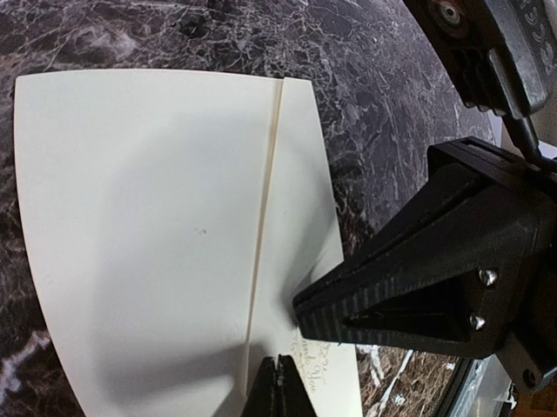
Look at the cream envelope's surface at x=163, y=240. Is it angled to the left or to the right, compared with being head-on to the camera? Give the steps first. Normal (right, down, forward): [0.60, -0.10, -0.79]
Result: To the right
